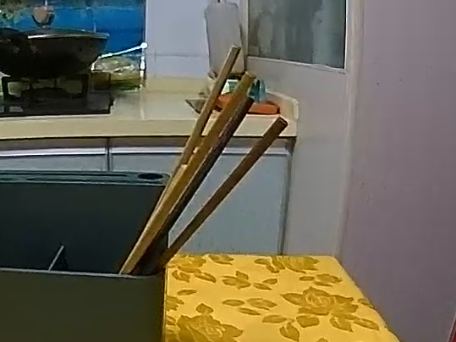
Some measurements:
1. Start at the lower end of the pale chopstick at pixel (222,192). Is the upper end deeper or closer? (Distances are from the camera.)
closer
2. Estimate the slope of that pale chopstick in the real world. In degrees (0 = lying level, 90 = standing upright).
54 deg
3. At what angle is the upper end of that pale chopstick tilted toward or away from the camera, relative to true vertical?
toward the camera by 13 deg
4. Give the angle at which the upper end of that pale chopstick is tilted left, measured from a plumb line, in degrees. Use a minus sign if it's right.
-34
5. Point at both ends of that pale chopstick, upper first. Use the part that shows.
(284,119) and (159,265)
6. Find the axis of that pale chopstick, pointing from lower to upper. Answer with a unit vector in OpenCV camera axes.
[0.60, -0.71, -0.37]
